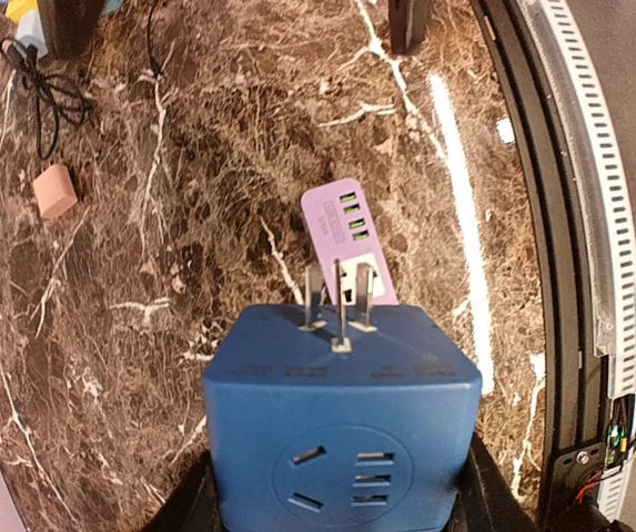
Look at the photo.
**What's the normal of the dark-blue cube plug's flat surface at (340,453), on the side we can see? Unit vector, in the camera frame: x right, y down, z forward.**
[0.00, 0.14, -0.99]

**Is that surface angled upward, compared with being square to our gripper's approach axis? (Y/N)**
Y

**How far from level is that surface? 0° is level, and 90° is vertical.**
8°

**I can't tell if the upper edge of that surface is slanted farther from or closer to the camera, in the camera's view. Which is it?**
closer to the camera

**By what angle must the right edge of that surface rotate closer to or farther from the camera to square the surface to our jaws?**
turn it farther from the camera by 2°

